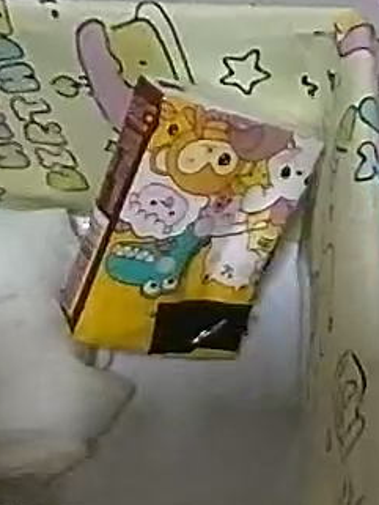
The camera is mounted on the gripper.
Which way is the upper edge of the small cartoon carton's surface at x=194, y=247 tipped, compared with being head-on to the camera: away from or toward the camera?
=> toward the camera
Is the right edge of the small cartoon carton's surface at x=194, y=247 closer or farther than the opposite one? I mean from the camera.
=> farther
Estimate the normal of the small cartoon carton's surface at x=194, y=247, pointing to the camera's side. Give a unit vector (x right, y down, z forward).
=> x=0.40, y=0.45, z=-0.80
